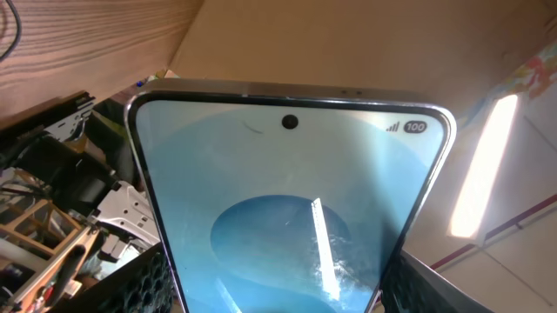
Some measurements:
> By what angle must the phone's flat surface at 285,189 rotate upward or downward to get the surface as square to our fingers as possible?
Turn it 4 degrees up.
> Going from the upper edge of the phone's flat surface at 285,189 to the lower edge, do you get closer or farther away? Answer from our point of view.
Farther away.
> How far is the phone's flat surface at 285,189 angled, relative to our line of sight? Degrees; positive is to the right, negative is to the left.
-1
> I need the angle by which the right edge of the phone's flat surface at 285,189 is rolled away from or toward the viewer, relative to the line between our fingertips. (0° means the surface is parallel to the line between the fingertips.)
1 degree toward.
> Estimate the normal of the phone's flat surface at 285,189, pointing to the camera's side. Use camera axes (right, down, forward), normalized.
(-0.03, 0.50, -0.87)
